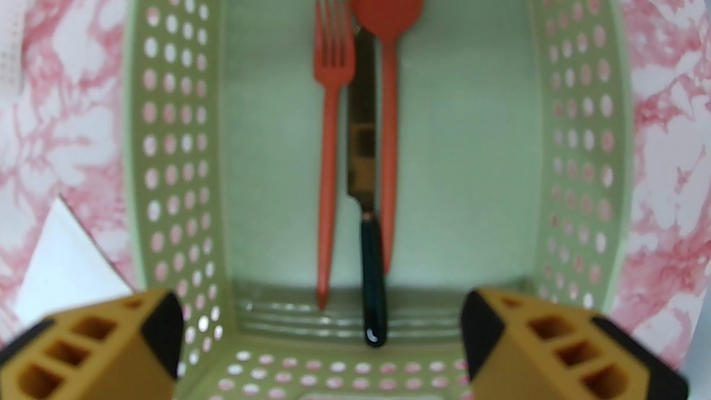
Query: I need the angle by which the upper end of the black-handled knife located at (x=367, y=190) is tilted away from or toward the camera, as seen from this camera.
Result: toward by 7 degrees
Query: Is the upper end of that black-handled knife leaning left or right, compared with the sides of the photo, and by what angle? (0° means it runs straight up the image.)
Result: left by 3 degrees
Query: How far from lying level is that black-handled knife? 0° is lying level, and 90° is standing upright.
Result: 3 degrees
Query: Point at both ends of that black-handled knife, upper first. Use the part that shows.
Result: (x=354, y=29) and (x=374, y=347)
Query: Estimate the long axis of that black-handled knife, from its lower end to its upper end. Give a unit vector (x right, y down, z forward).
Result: [-0.06, -0.99, -0.12]
